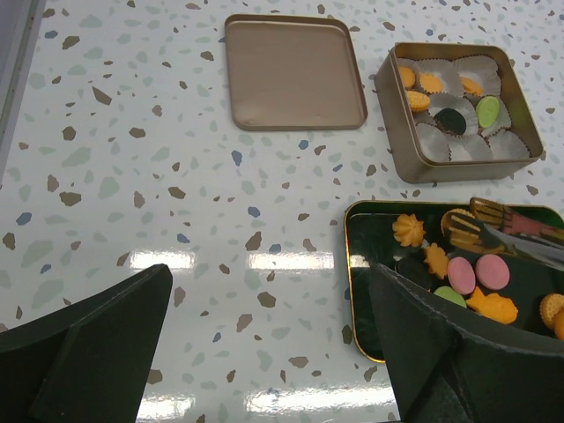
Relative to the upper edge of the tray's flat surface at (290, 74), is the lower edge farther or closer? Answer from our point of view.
closer

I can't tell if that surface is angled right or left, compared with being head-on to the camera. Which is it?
right

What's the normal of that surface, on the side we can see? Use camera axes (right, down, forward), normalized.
x=0.16, y=-0.32, z=-0.93

